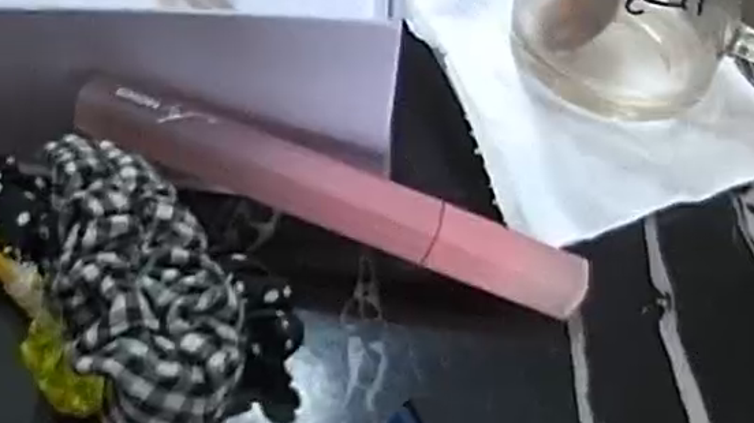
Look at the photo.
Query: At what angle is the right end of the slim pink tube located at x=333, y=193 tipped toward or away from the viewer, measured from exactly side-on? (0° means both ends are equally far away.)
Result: away by 2°
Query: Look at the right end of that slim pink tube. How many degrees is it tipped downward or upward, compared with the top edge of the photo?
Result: down by 21°
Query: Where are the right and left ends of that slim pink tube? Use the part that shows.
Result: x=584, y=294 and x=78, y=96
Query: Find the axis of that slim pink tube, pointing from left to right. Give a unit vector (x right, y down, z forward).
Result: [0.93, 0.36, 0.09]
